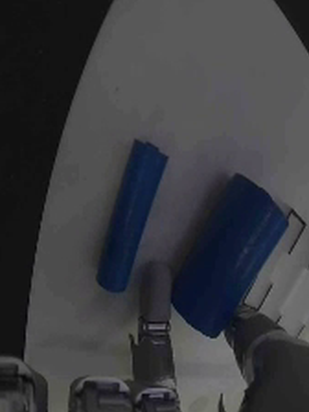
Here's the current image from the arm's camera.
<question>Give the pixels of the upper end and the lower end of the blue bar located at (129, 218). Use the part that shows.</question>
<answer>(152, 144) and (109, 290)</answer>
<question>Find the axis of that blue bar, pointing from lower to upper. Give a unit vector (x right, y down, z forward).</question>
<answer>[0.37, -0.92, -0.12]</answer>
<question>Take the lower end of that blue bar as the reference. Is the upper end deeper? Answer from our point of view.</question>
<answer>No</answer>
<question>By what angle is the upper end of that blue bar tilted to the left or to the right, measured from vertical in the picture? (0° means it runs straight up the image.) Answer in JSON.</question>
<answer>{"direction": "right", "degrees": 16}</answer>
